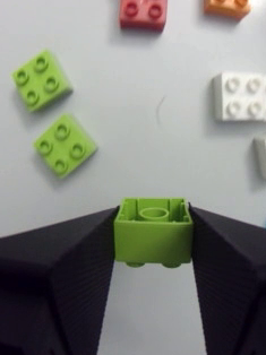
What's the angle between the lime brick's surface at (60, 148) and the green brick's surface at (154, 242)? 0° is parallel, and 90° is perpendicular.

7°.

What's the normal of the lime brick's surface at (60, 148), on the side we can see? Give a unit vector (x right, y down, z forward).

[0.03, 0.20, -0.98]

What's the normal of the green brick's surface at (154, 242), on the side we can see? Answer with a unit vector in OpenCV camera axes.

[-0.07, 0.26, -0.96]

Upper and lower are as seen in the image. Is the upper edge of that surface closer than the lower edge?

Yep.

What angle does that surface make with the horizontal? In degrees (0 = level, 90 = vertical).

4°.

